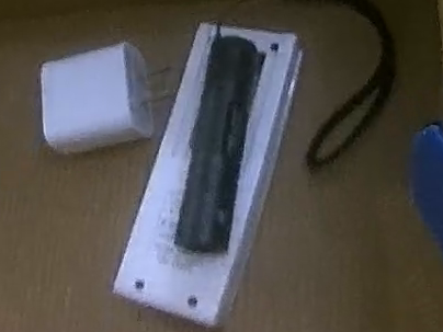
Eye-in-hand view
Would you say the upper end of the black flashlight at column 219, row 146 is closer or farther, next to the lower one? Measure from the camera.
Farther
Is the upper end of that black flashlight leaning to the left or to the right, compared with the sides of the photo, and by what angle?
To the right by 9°
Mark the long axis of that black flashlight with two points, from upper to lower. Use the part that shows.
column 236, row 36 and column 200, row 255
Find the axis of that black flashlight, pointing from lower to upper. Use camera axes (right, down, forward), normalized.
(0.14, -0.92, 0.37)
